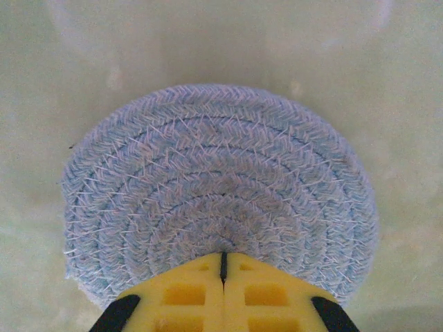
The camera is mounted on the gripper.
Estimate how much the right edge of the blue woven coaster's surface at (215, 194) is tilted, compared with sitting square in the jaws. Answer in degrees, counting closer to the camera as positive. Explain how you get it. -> Normal (right, down, forward): x=0.03, y=0.33, z=-0.94
Line between the fingertips: x=1.00, y=0.01, z=-0.02
Result: -3
